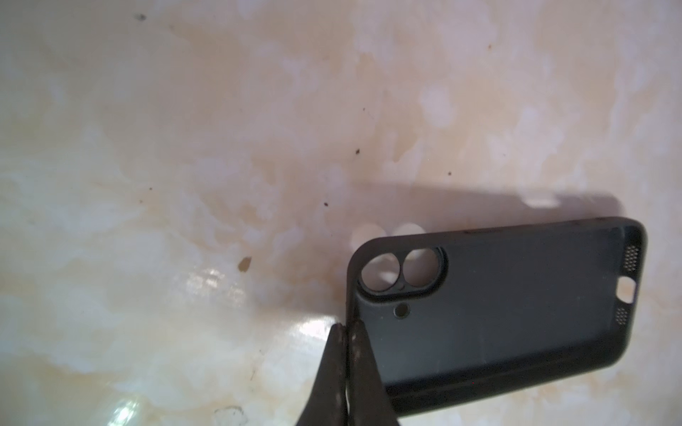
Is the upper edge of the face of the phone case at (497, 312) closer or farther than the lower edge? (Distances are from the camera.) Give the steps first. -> Normal (right, down, forward): x=0.15, y=0.23, z=-0.96
Result: Closer.
